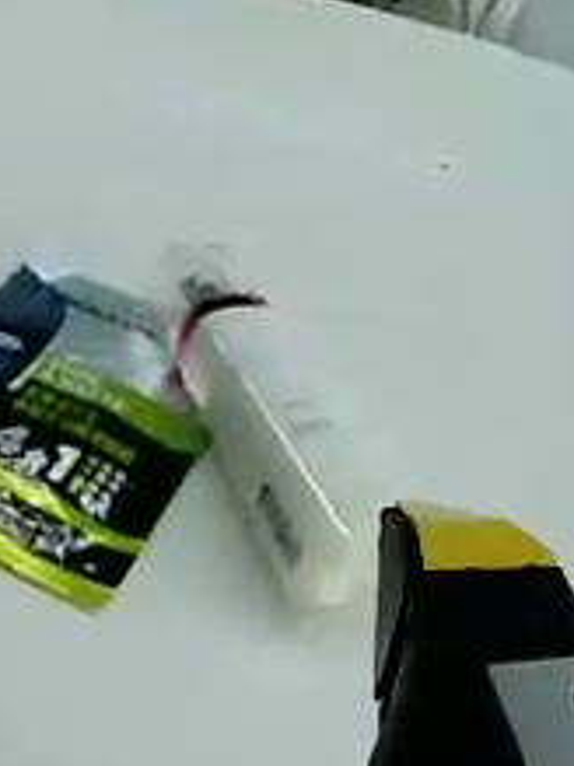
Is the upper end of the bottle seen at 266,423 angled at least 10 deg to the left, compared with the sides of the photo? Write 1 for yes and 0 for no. 1
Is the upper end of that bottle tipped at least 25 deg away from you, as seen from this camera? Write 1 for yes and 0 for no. 1
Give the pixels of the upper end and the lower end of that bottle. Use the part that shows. 177,249 and 346,598
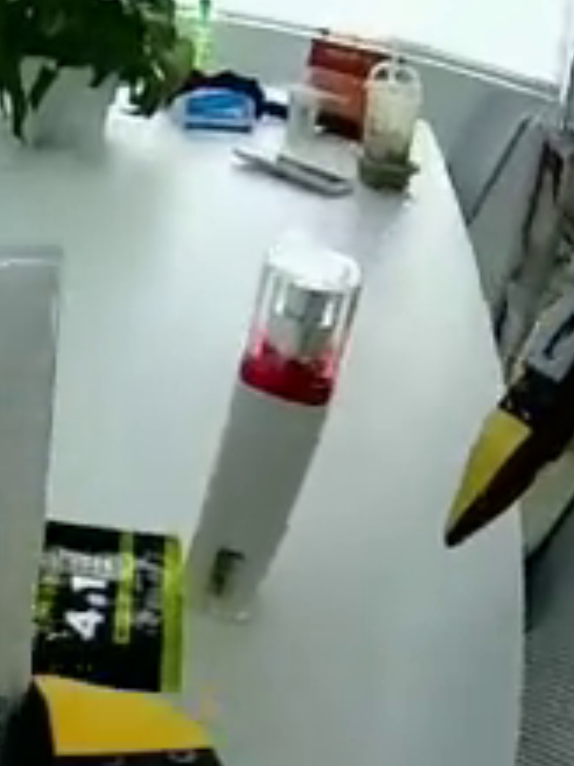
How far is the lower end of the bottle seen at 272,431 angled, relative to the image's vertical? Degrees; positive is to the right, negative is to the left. -18
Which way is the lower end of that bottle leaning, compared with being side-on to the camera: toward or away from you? Away.
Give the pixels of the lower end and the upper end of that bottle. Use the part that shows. 205,612 and 322,244
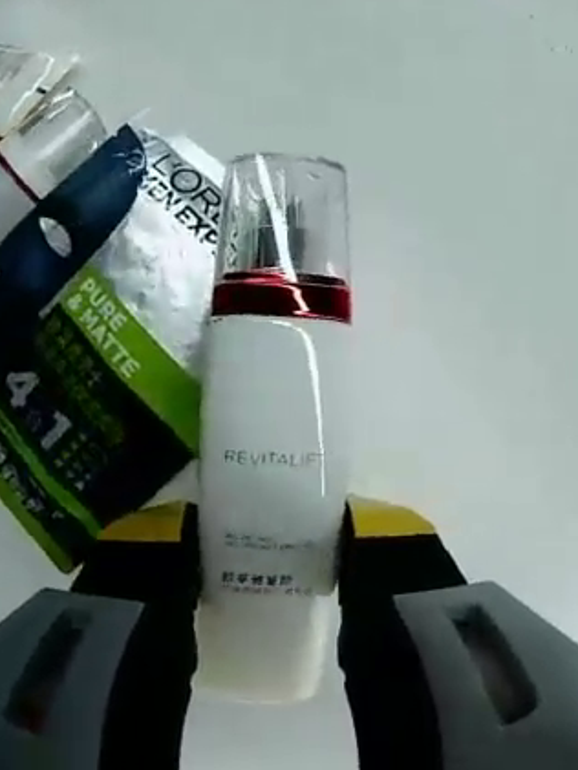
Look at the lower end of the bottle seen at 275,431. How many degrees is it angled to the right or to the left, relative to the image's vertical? Left by 3 deg.
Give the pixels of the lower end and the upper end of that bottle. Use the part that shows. 260,702 and 285,155
